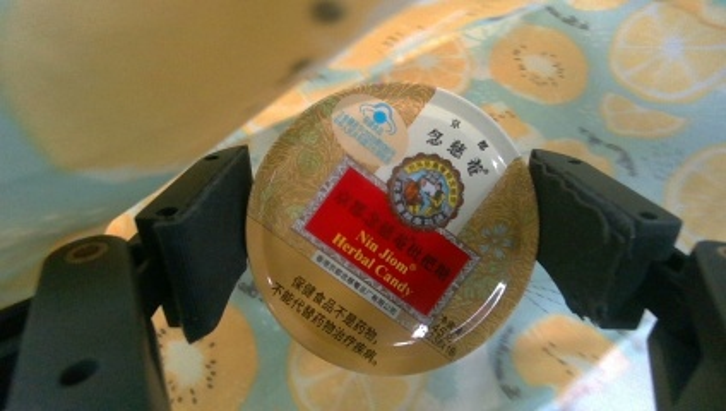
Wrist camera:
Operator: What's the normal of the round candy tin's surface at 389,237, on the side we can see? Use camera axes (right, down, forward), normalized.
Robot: x=0.05, y=0.04, z=-1.00
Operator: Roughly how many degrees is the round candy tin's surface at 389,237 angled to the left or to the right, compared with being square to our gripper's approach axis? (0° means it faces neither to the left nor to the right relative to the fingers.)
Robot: To the right by 3°
